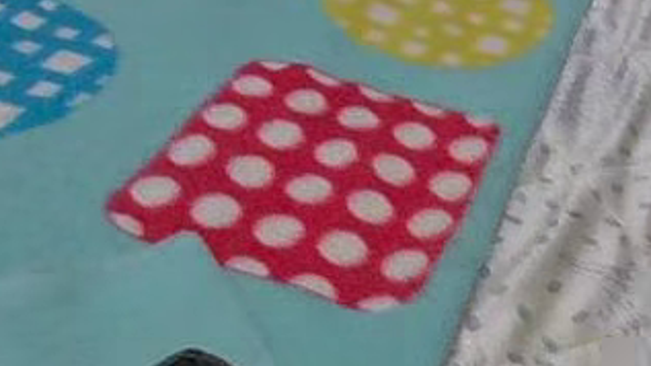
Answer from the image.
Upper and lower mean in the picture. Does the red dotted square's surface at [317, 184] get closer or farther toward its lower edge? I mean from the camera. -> Closer
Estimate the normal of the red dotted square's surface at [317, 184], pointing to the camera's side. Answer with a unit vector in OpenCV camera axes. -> [0.03, -0.78, -0.62]
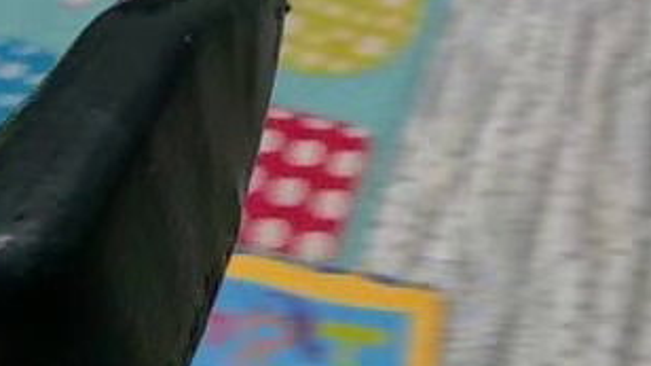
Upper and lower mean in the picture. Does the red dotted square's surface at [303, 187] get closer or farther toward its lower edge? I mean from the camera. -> Closer
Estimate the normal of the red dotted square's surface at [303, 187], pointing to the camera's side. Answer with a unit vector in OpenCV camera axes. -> [0.02, -0.55, -0.83]
